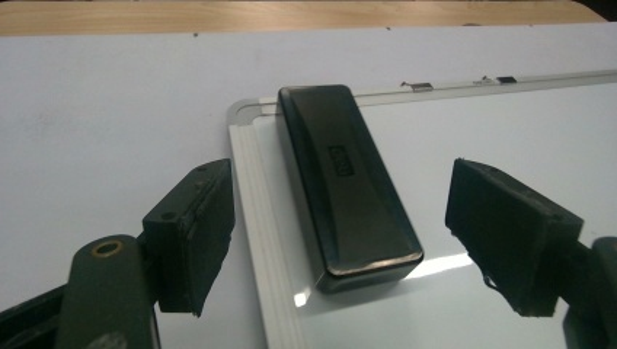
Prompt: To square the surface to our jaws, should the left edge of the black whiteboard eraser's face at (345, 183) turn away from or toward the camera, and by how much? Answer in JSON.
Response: {"turn": "away", "degrees": 7}

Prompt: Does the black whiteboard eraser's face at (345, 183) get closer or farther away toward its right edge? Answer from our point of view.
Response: farther away

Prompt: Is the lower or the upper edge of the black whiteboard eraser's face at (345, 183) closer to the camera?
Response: lower

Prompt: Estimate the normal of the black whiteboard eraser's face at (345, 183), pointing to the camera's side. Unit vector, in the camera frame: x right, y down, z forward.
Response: [0.13, -0.56, -0.82]

